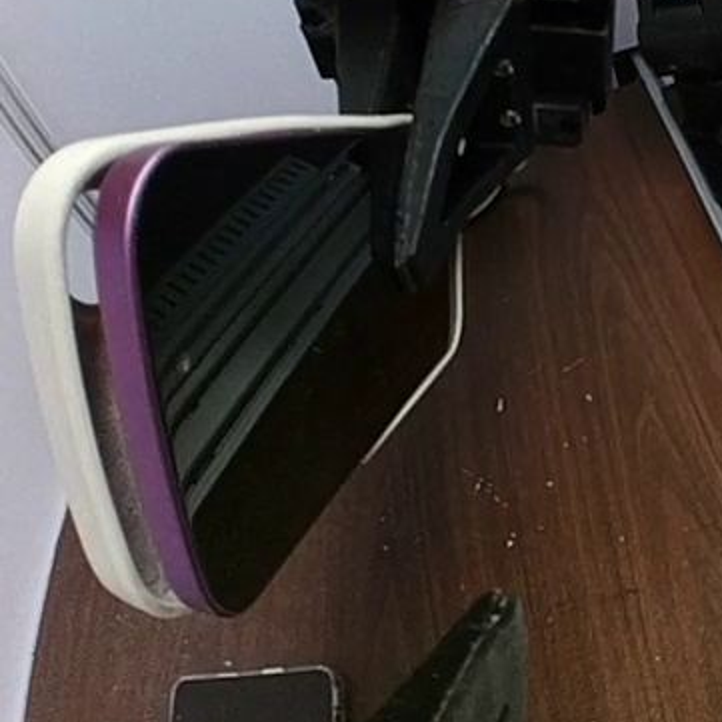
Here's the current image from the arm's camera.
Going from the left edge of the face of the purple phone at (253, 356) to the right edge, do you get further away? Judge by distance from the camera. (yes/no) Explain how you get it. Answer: Normal (right, down, forward): [0.92, 0.06, -0.39]
Result: Yes.
